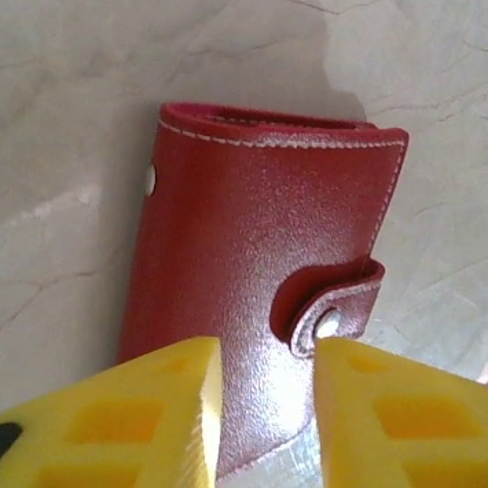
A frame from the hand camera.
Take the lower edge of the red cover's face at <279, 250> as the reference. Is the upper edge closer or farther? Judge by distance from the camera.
Closer.
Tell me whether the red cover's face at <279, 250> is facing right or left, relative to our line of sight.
Right.
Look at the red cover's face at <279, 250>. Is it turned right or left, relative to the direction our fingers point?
Right.
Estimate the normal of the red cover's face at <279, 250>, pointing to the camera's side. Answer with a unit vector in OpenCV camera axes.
(0.52, 0.47, -0.71)
